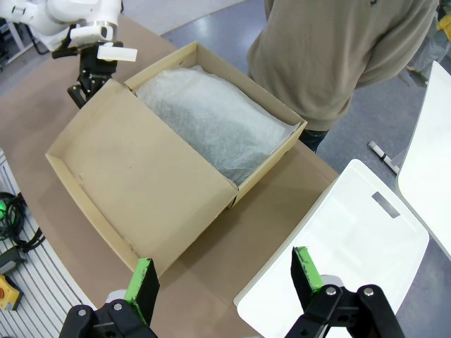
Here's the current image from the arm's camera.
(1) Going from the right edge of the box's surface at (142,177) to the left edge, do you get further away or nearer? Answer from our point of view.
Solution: further away
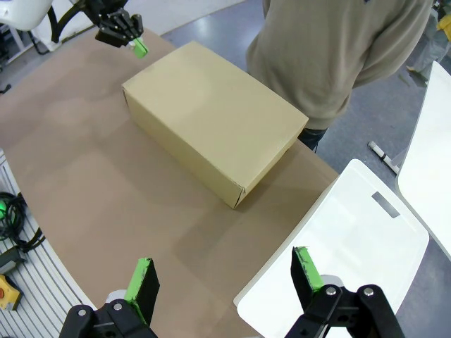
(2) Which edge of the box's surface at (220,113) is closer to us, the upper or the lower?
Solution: the lower edge
